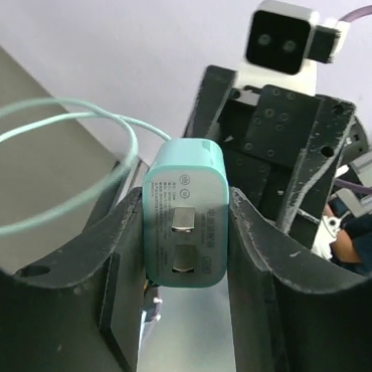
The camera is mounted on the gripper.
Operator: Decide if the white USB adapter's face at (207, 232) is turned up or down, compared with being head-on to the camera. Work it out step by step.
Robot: Normal (right, down, forward): x=-0.04, y=0.26, z=-0.97
Result: Down.
